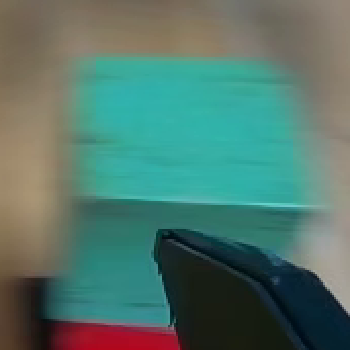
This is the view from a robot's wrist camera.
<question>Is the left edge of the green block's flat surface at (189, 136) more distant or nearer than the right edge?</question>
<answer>nearer</answer>
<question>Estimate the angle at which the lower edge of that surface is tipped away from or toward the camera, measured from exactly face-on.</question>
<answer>47 deg toward</answer>
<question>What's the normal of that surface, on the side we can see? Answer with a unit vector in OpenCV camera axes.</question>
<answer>(0.18, -0.69, -0.70)</answer>
